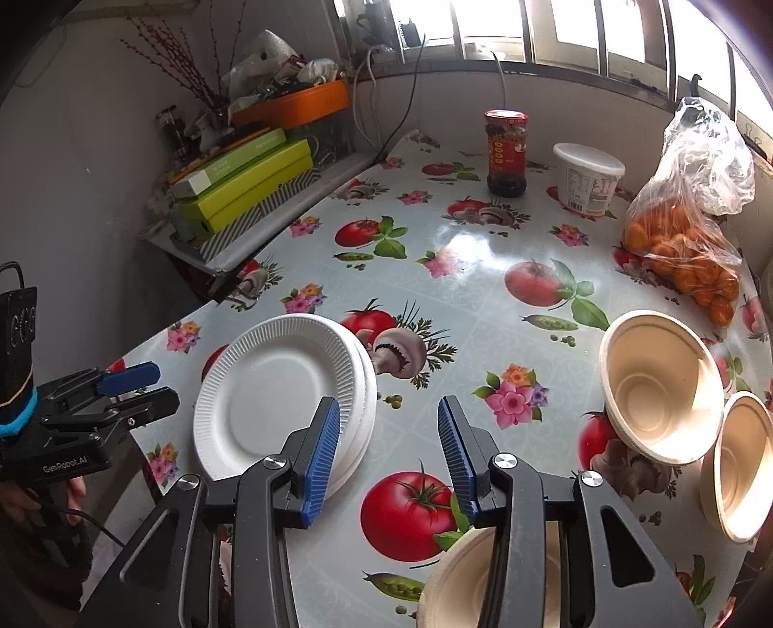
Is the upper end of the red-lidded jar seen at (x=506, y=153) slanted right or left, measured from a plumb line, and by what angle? 0 deg
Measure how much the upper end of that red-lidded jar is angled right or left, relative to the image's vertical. 0 deg
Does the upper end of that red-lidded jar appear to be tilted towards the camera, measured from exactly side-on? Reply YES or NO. YES
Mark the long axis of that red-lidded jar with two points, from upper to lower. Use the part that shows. (x=505, y=109) and (x=506, y=197)
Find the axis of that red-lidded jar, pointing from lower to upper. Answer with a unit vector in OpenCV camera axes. [-0.18, -0.68, -0.71]
